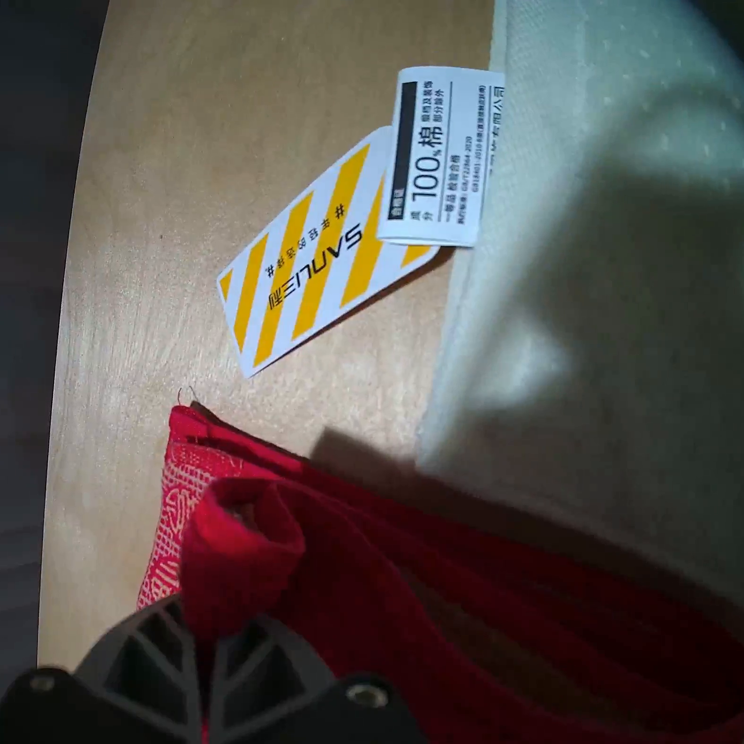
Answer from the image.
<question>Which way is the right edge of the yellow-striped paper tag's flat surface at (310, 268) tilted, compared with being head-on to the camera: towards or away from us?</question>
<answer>Towards us.</answer>
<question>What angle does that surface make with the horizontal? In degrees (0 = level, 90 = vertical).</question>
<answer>11 deg.</answer>
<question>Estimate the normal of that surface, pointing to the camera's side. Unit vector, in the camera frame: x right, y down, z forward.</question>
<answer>(-0.58, -0.02, -0.82)</answer>
